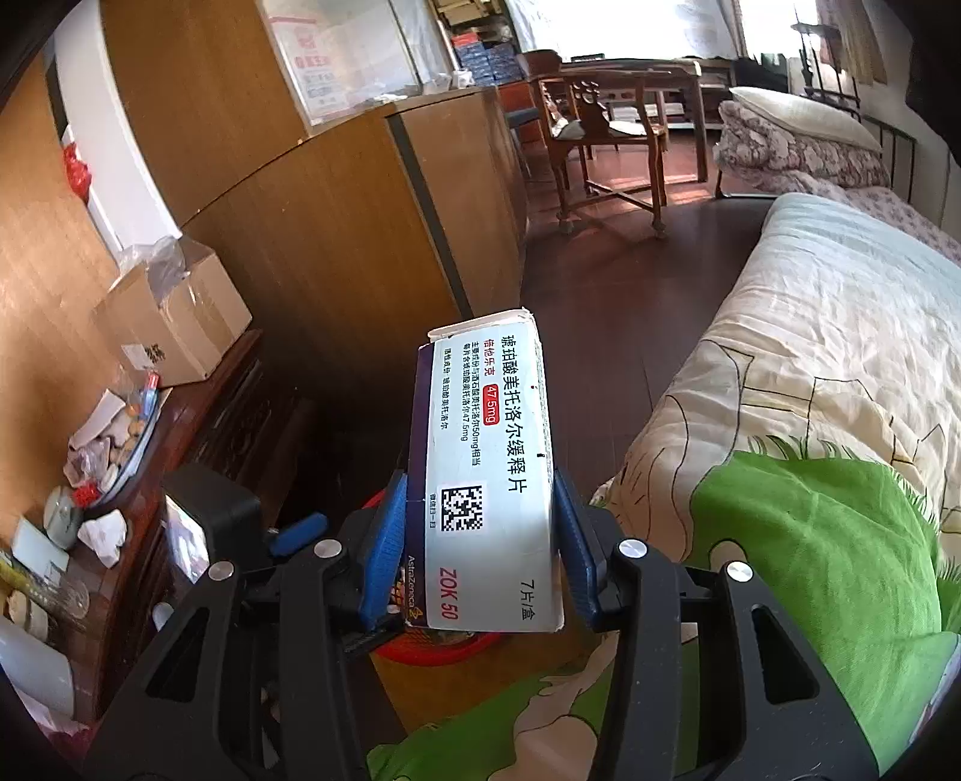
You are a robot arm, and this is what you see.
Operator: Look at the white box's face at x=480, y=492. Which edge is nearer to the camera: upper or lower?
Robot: The lower edge
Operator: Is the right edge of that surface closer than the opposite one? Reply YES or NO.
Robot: YES
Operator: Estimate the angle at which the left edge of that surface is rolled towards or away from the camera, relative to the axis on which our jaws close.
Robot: Away from the camera by 17°
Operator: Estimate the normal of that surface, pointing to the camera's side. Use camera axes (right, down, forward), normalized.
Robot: [-0.29, -0.46, -0.84]
